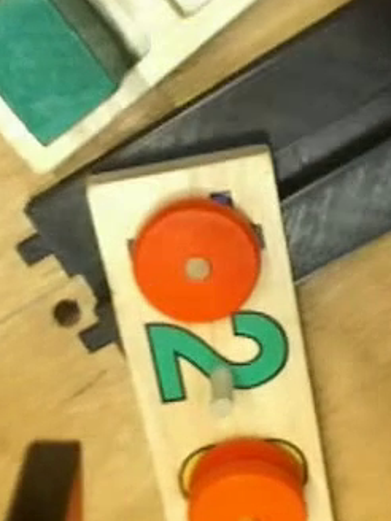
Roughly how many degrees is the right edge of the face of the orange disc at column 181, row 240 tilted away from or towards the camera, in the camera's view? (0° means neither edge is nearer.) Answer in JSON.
{"direction": "away", "degrees": 1}
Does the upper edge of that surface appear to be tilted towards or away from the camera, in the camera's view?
towards
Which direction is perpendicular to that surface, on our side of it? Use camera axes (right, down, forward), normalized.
x=0.02, y=0.37, z=-0.93
